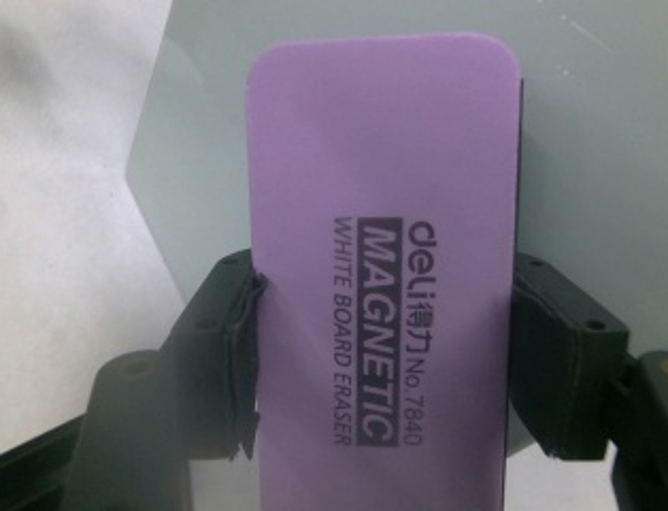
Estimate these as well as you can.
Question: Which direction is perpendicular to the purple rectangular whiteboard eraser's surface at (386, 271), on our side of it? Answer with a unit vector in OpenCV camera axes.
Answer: x=-0.16, y=0.11, z=-0.98

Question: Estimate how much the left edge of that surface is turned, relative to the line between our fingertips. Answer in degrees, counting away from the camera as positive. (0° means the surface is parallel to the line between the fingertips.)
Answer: 9

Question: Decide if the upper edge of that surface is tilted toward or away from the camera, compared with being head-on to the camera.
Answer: Toward the camera

